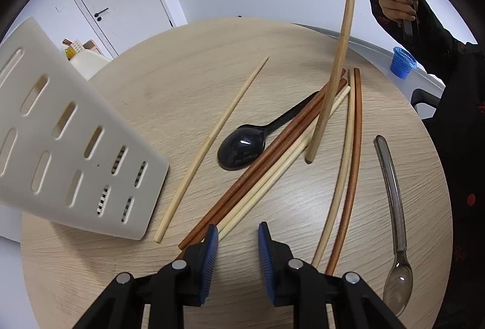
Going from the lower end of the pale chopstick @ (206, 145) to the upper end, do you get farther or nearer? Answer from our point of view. farther
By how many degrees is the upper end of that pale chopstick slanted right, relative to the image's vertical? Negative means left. 31
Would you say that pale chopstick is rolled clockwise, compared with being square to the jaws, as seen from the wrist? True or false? true
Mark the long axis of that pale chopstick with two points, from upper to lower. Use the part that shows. (267, 56) and (155, 241)
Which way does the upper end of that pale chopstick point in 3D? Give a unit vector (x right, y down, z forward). (0.42, -0.83, 0.37)
